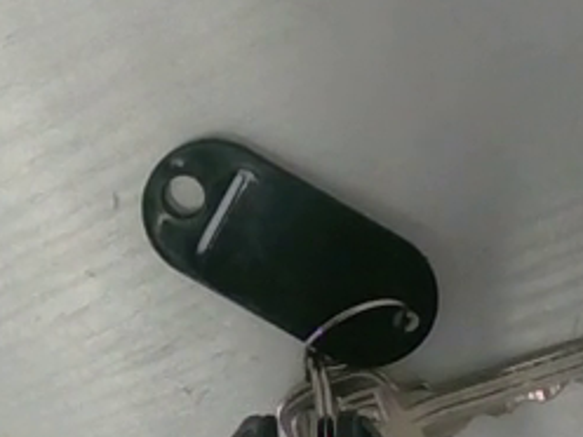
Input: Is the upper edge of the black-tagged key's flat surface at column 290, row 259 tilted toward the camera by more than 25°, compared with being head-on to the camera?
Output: no
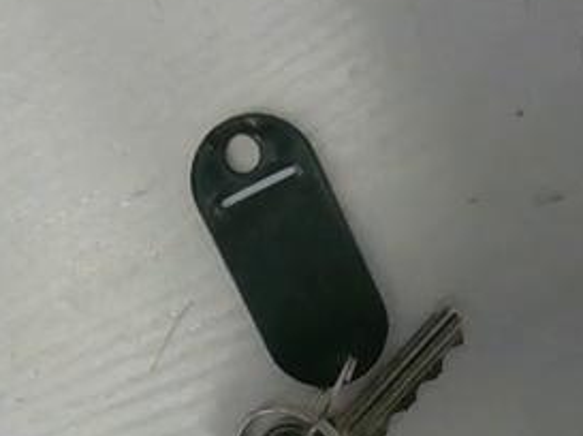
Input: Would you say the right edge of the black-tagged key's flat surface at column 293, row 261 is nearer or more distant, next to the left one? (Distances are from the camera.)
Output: nearer
